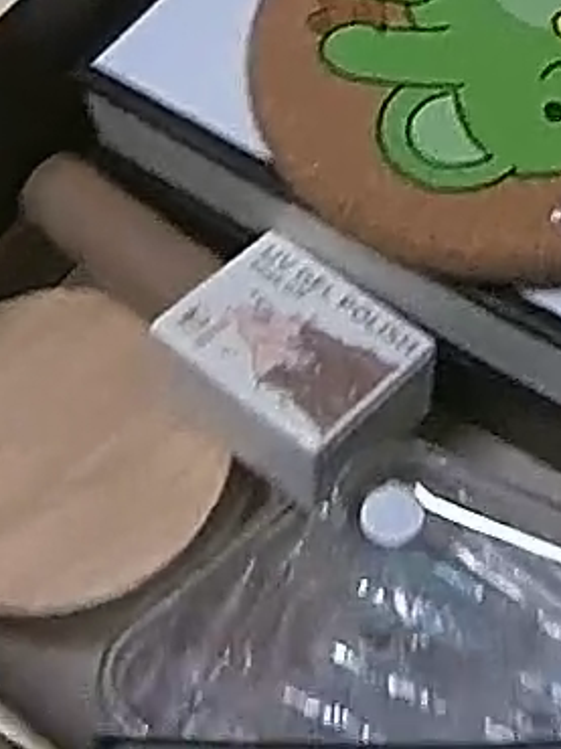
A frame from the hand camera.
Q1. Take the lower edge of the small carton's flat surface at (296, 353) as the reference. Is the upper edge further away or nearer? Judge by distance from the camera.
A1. Further away.

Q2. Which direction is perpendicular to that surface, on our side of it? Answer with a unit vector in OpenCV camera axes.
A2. x=-0.10, y=-0.50, z=-0.86

